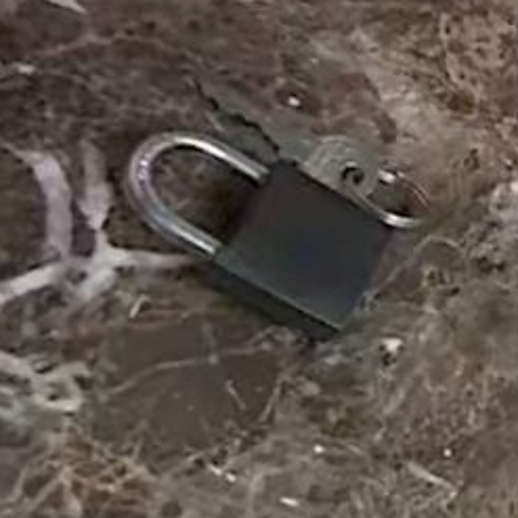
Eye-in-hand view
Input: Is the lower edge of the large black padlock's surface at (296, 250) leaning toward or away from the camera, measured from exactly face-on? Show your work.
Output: Normal (right, down, forward): x=0.39, y=-0.36, z=-0.84
Result: toward
